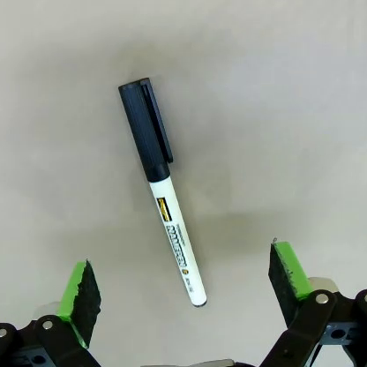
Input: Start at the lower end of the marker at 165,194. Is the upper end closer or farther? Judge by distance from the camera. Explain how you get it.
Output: Ends: upper 133,81; lower 198,306
Axis, lower to upper (right, down, forward): x=-0.23, y=-0.89, z=-0.39
Result: Closer.
